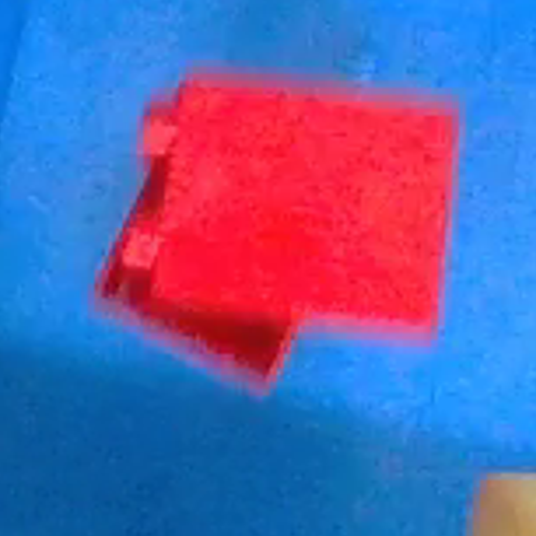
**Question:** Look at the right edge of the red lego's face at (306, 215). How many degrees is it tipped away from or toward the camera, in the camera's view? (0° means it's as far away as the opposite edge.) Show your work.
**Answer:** Normal (right, down, forward): x=0.08, y=-0.03, z=-1.00
Result: 6 degrees away

